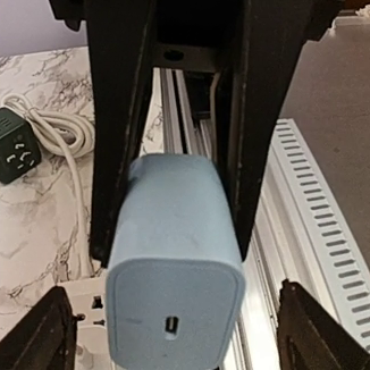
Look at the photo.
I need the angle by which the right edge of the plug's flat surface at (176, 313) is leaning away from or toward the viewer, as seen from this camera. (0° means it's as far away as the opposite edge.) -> 1° away
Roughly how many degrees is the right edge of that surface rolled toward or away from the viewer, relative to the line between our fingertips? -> 0°
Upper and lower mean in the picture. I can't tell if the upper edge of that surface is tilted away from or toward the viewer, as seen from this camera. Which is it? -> toward
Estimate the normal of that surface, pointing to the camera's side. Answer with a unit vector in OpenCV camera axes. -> (0.03, 0.48, -0.87)
